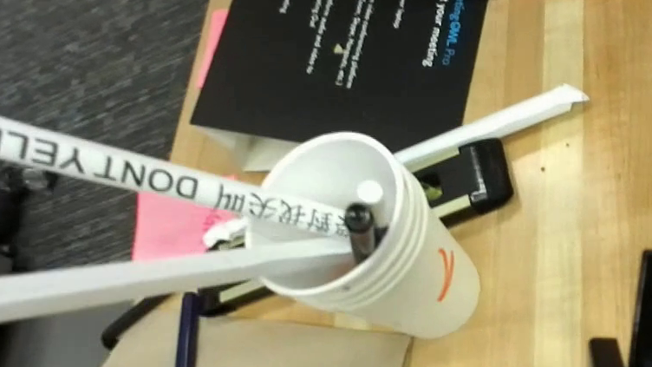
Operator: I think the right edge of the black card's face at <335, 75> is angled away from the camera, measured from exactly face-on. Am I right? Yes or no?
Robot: no
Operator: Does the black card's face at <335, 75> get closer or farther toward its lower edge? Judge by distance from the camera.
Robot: closer
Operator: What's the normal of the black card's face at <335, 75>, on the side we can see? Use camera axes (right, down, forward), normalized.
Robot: x=-0.25, y=-0.48, z=-0.84
